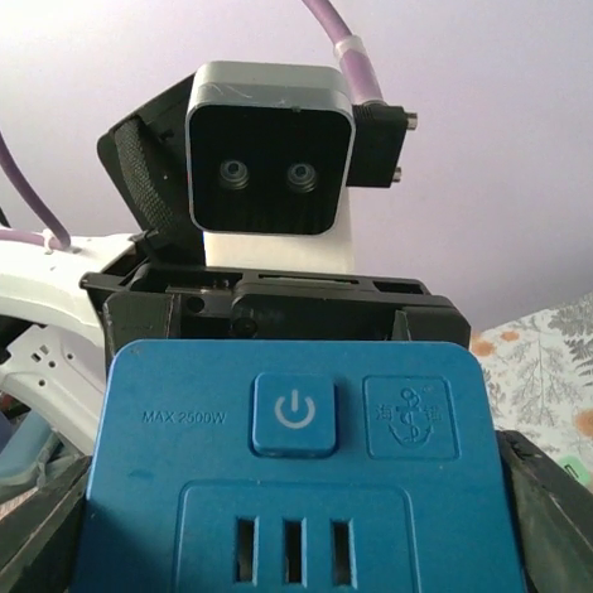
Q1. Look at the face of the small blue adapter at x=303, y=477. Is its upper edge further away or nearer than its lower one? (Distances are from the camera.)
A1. Further away

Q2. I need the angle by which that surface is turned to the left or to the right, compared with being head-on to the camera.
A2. 4° right

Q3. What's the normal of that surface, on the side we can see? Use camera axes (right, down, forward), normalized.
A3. [0.06, -0.50, -0.86]

